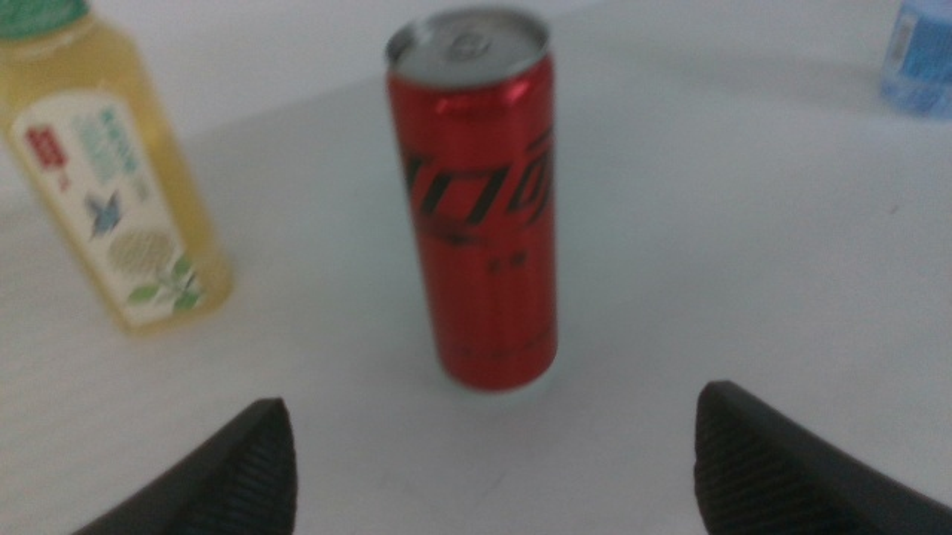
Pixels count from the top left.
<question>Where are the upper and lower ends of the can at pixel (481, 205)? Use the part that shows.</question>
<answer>(454, 9) and (507, 389)</answer>
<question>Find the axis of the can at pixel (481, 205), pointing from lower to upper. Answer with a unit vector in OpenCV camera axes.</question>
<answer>(-0.12, -0.74, -0.67)</answer>
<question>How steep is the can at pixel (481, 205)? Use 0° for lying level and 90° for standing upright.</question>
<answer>88 degrees</answer>
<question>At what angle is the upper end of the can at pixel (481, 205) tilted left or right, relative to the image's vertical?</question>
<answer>8 degrees left</answer>
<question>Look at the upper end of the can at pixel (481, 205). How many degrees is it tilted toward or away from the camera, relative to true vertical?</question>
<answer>2 degrees toward</answer>
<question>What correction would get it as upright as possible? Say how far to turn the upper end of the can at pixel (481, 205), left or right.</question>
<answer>0 degrees</answer>
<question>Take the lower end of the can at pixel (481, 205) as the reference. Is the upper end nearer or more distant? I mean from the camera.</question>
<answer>Nearer</answer>
